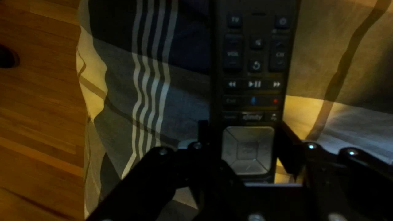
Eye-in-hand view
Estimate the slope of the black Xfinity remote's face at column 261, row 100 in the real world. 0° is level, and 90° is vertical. 17°
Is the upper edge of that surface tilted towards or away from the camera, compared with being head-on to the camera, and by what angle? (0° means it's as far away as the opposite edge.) towards by 16°
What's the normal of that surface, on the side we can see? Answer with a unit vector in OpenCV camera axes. x=0.03, y=0.30, z=-0.95
